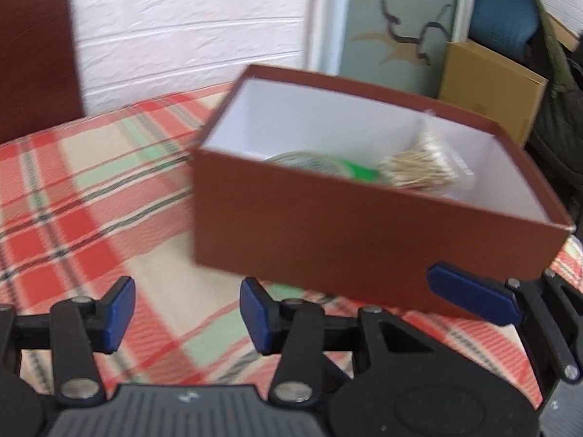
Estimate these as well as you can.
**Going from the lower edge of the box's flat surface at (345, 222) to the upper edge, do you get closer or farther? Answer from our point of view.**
closer

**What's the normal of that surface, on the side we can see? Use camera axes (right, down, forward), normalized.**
x=-0.14, y=0.66, z=-0.74

